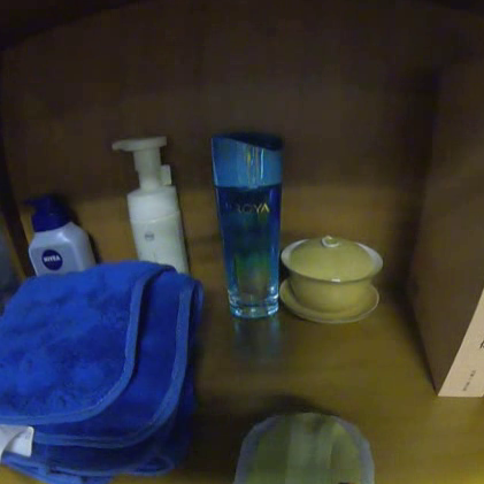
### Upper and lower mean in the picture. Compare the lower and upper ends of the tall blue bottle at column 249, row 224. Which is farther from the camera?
the lower end

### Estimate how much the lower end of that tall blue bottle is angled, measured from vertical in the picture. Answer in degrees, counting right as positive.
3

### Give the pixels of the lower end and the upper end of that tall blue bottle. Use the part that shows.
column 255, row 317 and column 245, row 132

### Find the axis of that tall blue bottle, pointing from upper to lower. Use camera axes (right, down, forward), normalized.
(0.06, 0.88, 0.46)

